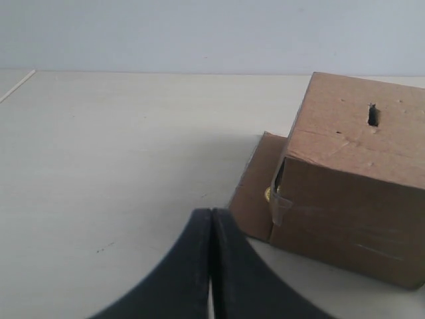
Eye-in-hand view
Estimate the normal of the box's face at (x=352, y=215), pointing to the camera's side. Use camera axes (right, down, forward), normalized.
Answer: [-0.36, 0.55, -0.75]
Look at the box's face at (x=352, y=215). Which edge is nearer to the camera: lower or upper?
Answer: The upper edge
